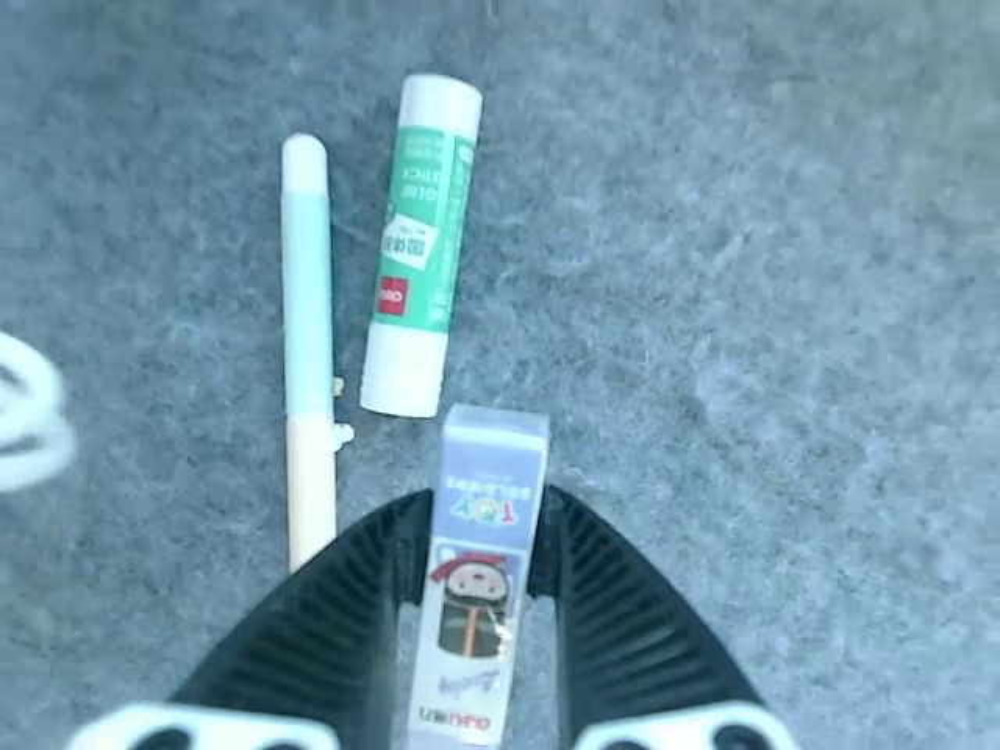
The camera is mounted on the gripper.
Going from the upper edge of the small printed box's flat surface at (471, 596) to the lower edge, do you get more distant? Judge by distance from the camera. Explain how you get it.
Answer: Normal (right, down, forward): (-0.11, 0.24, -0.97)
Result: Yep.
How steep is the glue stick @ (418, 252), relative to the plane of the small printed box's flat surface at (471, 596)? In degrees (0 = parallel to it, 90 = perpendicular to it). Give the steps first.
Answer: Ends: lower (395, 415); upper (443, 76)
Axis, upper to lower (right, down, forward): (-0.15, 0.99, 0.08)
Other normal: (-0.11, 0.24, -0.97)
Result: 10 deg.
